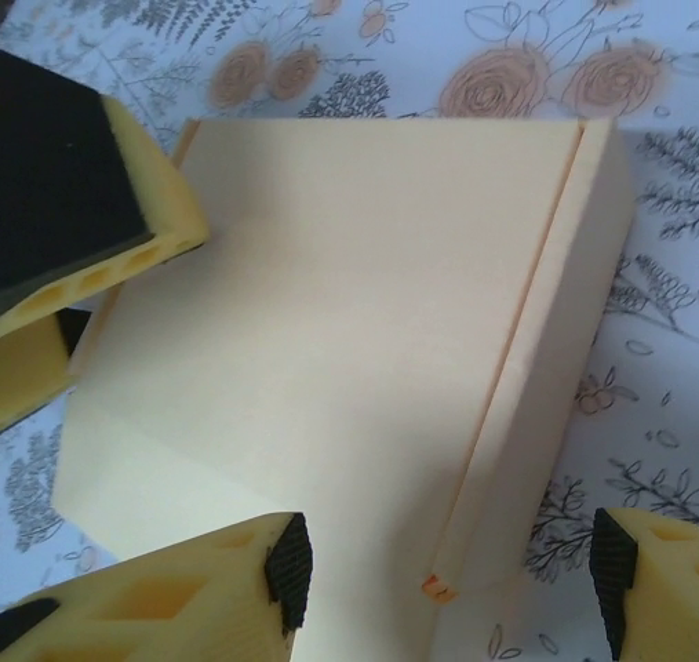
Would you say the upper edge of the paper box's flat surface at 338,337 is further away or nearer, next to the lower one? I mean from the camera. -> further away
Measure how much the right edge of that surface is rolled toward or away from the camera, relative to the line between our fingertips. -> toward the camera by 26 deg
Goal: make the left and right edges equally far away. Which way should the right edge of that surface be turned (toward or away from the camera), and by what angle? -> turn it away from the camera by 39 deg
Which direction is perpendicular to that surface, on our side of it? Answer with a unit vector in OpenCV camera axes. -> (-0.59, -0.31, -0.75)
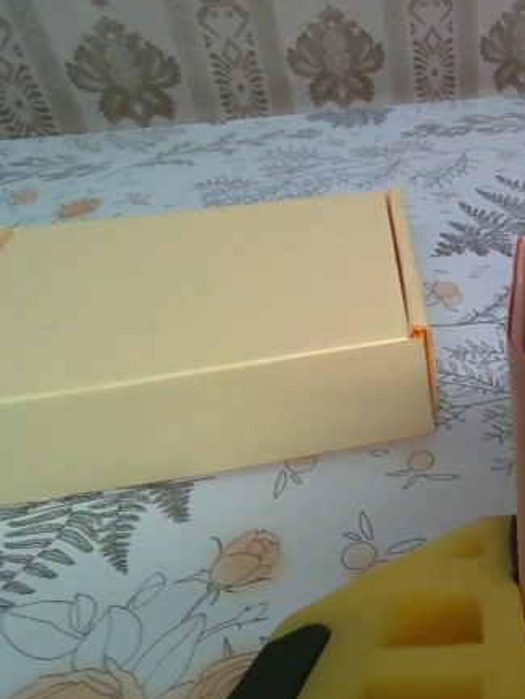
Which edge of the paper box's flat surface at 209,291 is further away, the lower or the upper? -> the upper edge
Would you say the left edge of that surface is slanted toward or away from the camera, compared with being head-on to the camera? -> away from the camera
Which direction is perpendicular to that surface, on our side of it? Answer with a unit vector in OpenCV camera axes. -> (-0.23, -0.75, -0.62)
